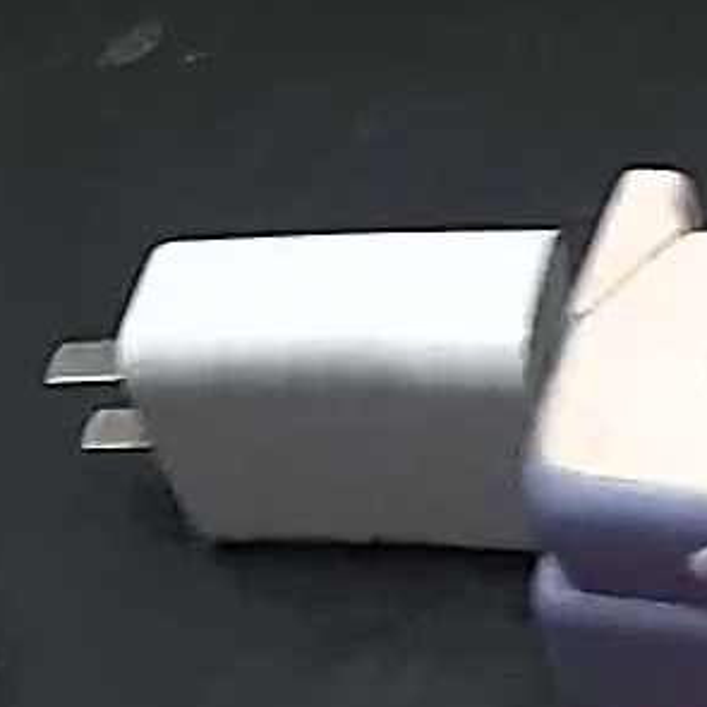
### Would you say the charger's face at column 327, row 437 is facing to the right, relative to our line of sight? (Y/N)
N

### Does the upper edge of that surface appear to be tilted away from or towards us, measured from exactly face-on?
towards

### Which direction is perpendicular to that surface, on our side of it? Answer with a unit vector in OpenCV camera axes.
[-0.27, 0.69, -0.67]

